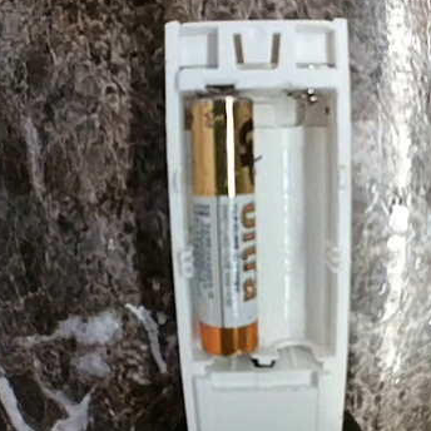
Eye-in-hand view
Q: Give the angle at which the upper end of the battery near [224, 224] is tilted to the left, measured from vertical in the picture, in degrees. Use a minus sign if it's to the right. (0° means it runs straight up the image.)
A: 2
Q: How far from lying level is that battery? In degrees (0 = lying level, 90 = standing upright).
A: 3 degrees.
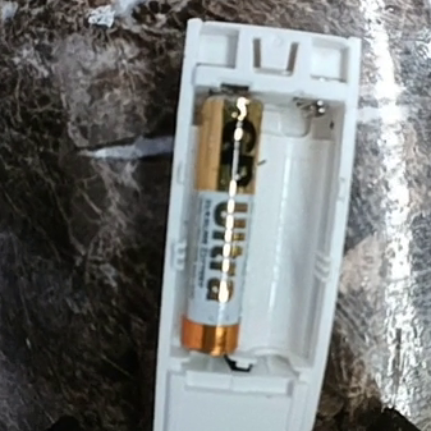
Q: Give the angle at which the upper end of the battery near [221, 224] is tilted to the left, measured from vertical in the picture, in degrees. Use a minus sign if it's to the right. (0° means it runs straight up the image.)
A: -7
